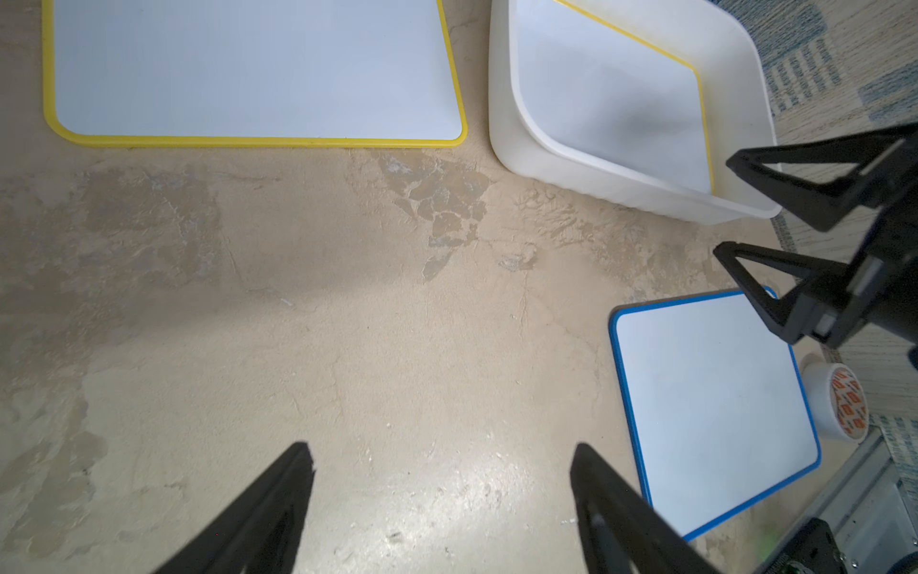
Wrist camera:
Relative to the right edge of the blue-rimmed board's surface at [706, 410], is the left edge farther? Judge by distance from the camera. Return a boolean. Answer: False
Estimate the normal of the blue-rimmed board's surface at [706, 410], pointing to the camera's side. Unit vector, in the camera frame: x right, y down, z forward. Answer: (0.37, -0.18, -0.91)
